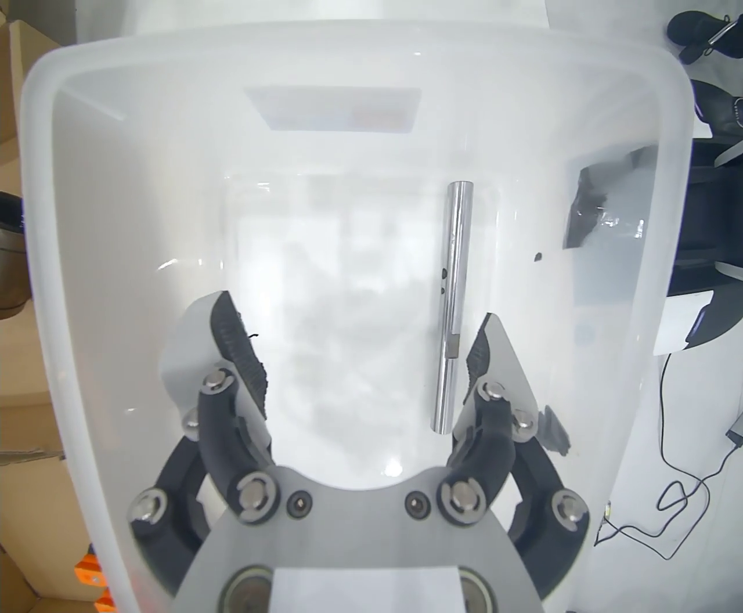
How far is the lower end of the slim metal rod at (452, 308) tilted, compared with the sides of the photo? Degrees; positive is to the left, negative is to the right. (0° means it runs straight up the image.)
5
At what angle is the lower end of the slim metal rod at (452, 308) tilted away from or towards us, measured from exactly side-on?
Away by 13 degrees
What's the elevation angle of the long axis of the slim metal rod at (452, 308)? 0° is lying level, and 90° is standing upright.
1 degree
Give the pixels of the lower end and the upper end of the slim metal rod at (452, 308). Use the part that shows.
(441, 434) and (461, 181)
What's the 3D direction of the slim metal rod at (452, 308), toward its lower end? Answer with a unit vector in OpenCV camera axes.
x=-0.02, y=0.98, z=0.19
